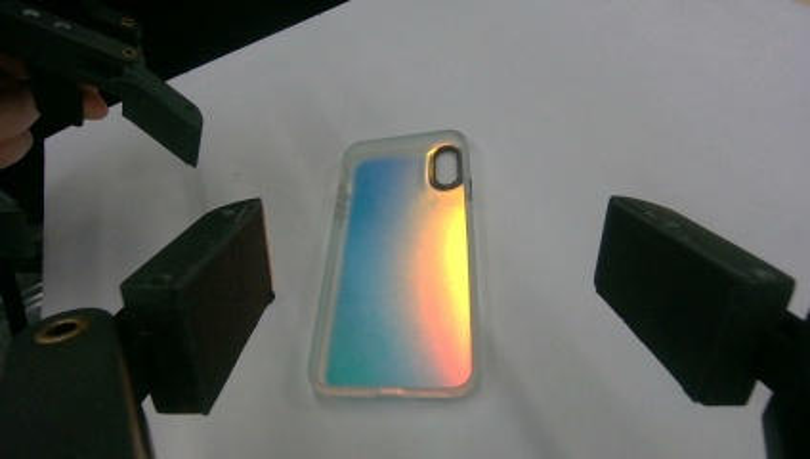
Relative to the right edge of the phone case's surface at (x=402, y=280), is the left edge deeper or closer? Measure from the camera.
deeper
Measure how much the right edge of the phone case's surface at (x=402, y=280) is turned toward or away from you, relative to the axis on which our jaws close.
12 deg toward me
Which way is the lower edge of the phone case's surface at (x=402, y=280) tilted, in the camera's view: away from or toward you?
toward me
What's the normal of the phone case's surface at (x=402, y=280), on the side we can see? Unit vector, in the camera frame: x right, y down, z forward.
x=-0.19, y=-0.55, z=-0.81
